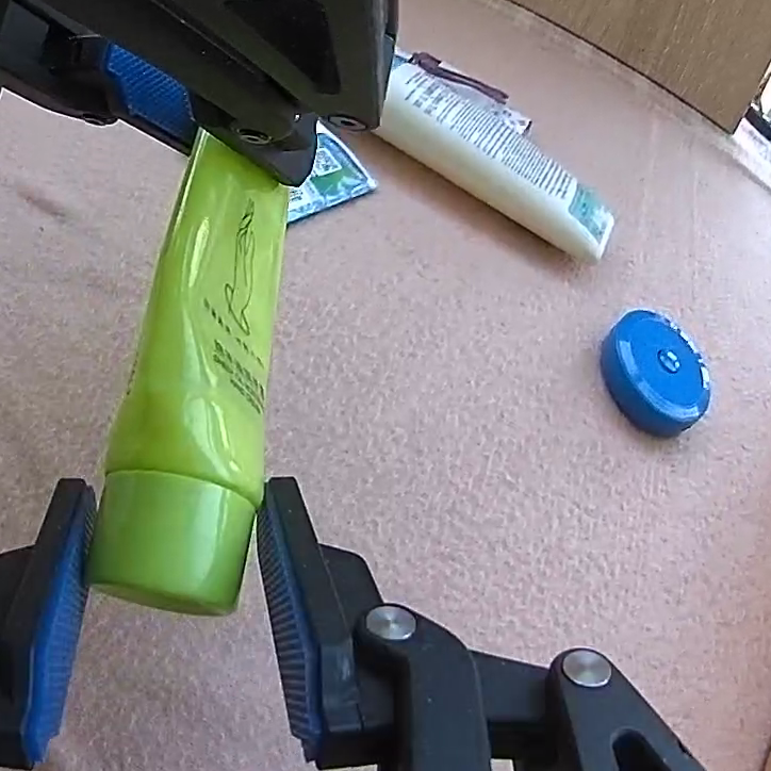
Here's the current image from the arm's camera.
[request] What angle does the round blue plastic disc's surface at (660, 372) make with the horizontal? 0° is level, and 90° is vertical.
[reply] 2°
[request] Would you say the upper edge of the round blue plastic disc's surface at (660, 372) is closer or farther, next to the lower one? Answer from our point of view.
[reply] farther
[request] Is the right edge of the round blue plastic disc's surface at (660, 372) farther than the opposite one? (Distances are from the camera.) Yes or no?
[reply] yes
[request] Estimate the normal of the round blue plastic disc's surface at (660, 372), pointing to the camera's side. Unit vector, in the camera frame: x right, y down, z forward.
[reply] x=0.30, y=-0.49, z=-0.82
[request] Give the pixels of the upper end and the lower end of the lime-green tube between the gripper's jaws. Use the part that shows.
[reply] (240, 138) and (157, 607)
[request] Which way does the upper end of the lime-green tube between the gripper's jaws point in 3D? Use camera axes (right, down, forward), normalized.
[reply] x=0.02, y=-0.89, z=0.45
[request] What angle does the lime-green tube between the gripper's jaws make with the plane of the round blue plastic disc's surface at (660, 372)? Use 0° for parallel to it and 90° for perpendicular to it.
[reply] 4°
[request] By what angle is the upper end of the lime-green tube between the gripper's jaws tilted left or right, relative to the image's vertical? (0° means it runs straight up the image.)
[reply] 10° right
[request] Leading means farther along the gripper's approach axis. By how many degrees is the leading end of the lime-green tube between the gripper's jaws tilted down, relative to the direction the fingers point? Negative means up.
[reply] -45
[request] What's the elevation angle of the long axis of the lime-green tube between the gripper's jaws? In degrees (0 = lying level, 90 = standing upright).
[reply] 6°
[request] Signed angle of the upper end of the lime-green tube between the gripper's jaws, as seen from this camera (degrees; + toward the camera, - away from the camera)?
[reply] -30
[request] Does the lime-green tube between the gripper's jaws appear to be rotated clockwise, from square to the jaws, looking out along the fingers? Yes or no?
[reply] yes
